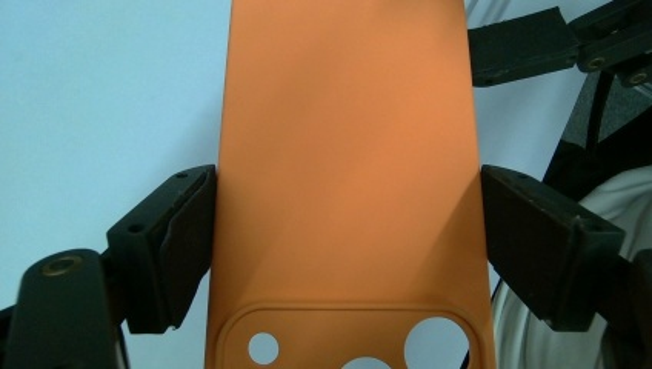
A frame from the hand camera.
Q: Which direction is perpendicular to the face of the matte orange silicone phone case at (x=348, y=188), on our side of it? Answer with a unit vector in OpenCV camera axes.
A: (0.00, -0.15, -0.99)
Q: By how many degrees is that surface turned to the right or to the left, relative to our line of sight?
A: To the right by 4 deg
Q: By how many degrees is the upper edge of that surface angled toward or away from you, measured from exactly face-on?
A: Away from me by 8 deg
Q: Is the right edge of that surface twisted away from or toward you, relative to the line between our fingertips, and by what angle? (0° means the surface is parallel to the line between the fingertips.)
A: 0 deg
